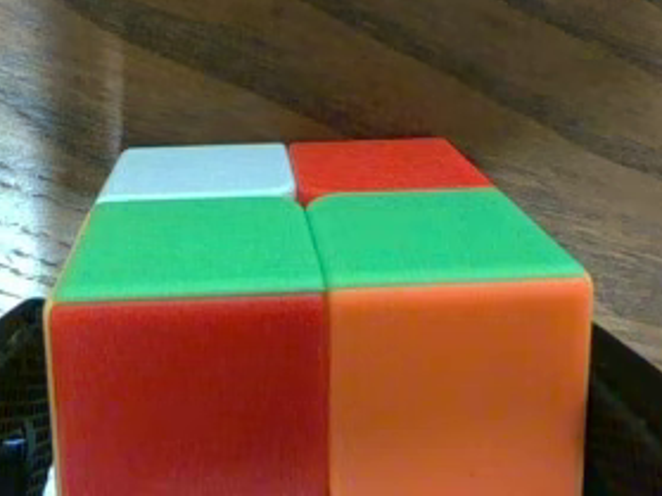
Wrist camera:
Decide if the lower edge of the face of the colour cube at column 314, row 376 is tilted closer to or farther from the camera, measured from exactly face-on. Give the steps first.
Normal (right, down, forward): [0.13, 0.35, -0.93]
Result: Farther.
